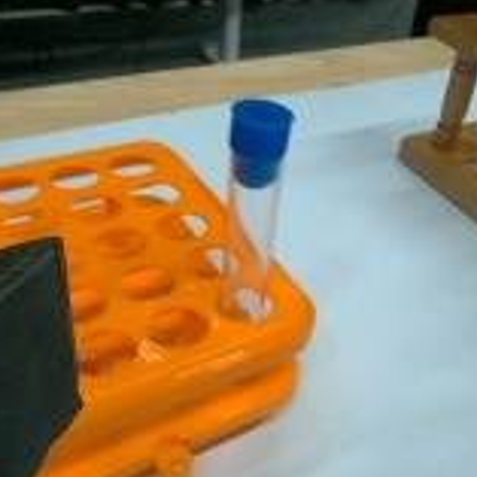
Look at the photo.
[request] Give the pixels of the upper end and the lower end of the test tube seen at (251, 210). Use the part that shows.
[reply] (262, 100) and (241, 319)
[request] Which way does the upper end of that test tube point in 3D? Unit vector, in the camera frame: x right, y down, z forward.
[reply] (0.07, -0.78, -0.62)
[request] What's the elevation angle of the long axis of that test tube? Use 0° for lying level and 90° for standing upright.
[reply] 89 degrees.
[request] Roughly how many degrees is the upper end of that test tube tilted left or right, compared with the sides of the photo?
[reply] 6 degrees right.
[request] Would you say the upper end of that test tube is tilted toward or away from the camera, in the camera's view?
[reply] Toward the camera.
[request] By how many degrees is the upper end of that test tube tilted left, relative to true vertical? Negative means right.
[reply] -1
